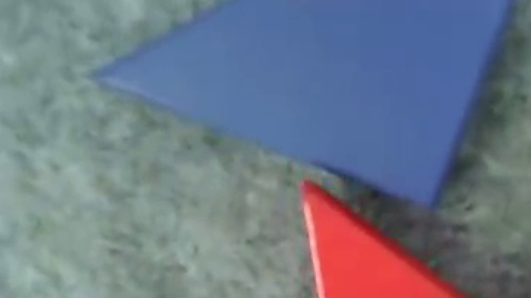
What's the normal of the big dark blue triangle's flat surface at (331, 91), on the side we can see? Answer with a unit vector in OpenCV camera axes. (-0.14, 0.10, -0.98)
